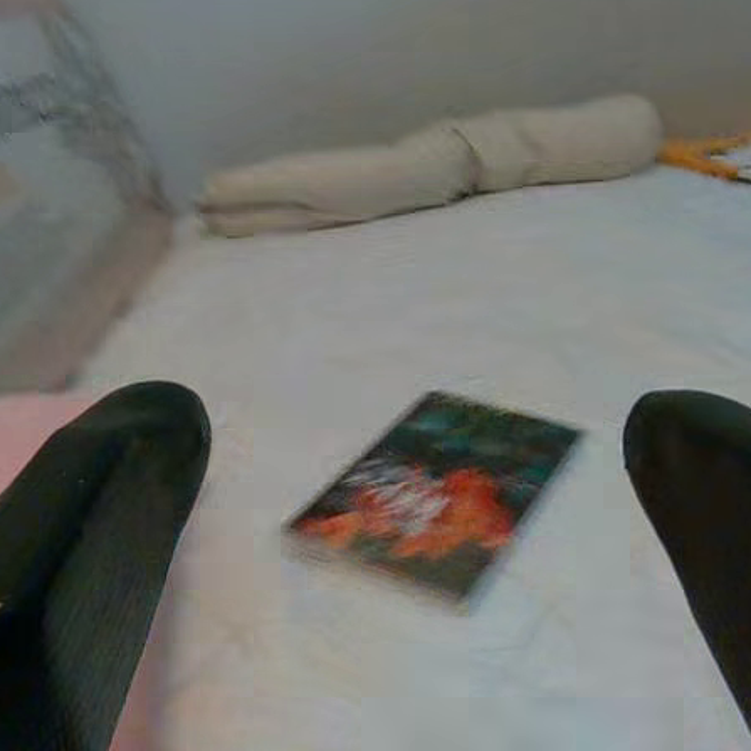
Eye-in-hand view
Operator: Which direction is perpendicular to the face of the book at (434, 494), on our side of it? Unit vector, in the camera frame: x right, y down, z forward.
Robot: x=-0.12, y=-0.87, z=-0.49
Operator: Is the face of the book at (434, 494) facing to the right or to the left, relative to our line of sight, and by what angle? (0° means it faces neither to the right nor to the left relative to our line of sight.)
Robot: To the left by 7°.
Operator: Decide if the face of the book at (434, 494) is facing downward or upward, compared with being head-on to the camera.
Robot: Upward.
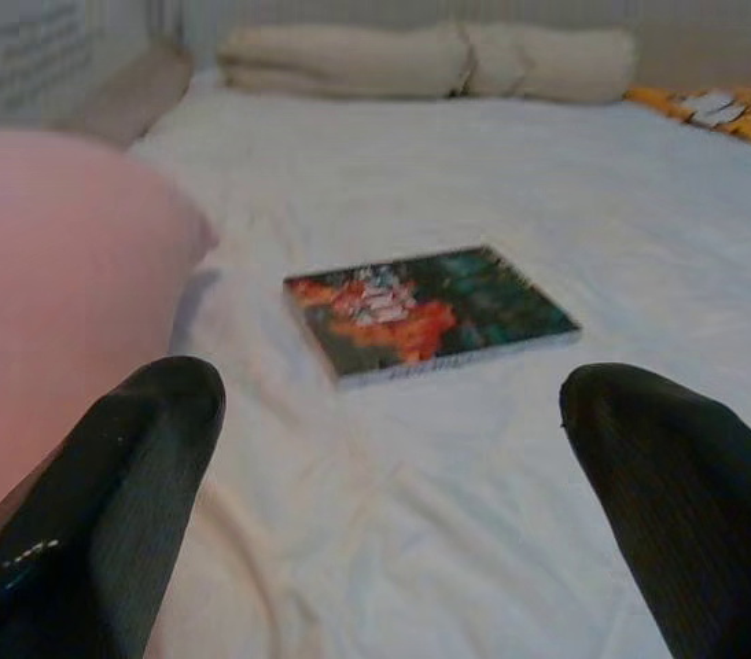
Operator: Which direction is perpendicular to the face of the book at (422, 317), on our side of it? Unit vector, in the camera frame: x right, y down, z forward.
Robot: x=0.07, y=-0.81, z=-0.58
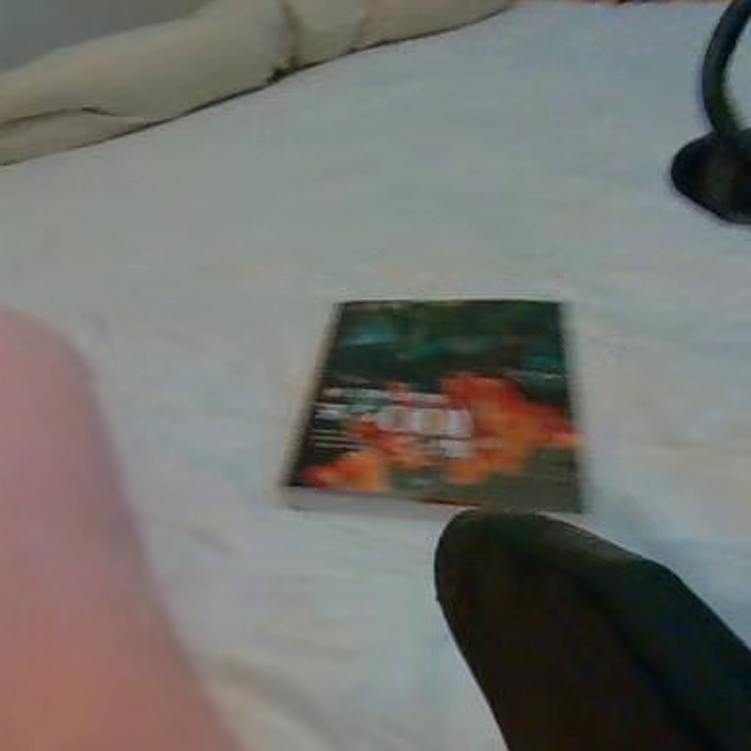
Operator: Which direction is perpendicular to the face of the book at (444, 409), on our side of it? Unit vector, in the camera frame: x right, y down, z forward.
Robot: x=-0.03, y=-0.82, z=-0.57
